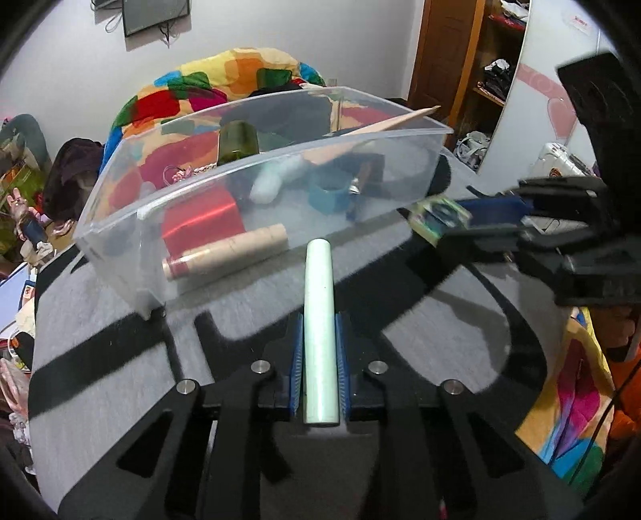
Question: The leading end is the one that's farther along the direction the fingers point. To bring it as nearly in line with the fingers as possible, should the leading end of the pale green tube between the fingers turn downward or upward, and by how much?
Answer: turn it 28 deg downward

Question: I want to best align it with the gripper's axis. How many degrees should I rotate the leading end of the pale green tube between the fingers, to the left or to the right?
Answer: turn it 1 deg to the right

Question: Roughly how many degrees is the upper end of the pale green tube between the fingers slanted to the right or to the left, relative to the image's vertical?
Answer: 1 deg to the left

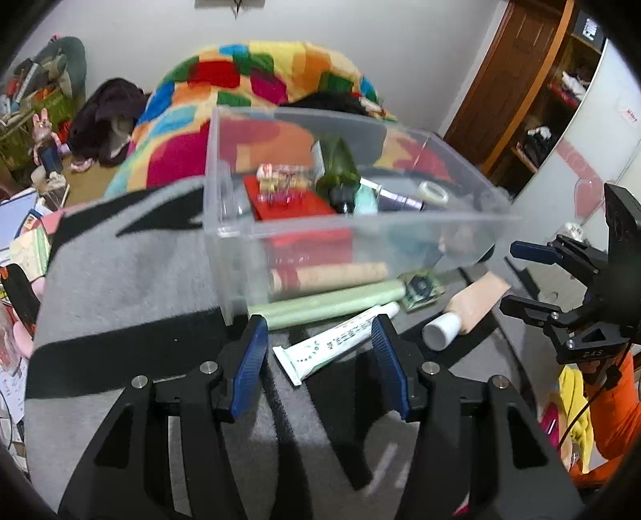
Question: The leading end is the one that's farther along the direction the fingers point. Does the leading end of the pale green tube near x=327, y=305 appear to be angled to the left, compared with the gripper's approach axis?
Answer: nope

